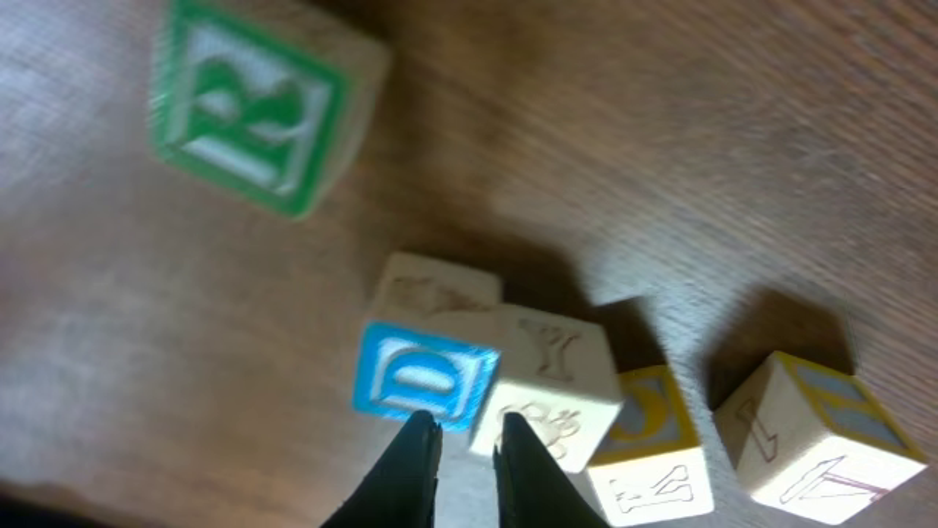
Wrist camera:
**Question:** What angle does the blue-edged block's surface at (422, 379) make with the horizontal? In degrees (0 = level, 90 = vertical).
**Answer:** 5 degrees

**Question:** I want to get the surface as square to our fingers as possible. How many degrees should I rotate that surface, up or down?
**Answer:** turn it up by 2 degrees

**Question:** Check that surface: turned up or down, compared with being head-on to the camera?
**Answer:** down

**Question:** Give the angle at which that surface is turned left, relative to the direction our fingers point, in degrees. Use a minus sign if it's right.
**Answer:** 4

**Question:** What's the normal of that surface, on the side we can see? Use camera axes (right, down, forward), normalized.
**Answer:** (-0.07, 0.45, -0.89)

